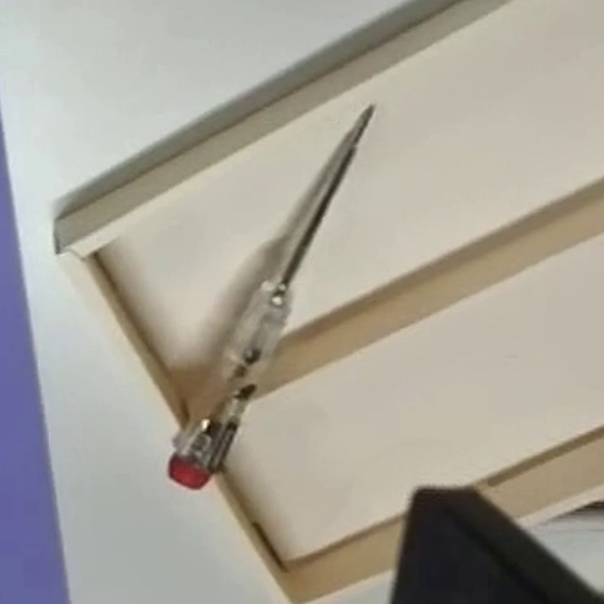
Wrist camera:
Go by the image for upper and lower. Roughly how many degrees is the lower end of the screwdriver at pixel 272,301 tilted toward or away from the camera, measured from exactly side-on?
toward by 5 degrees
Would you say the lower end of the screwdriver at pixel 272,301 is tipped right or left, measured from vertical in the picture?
left
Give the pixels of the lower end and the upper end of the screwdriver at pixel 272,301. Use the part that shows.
187,489 and 362,103
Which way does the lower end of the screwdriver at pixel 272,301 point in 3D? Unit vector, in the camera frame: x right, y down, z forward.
(-0.38, 0.92, -0.09)
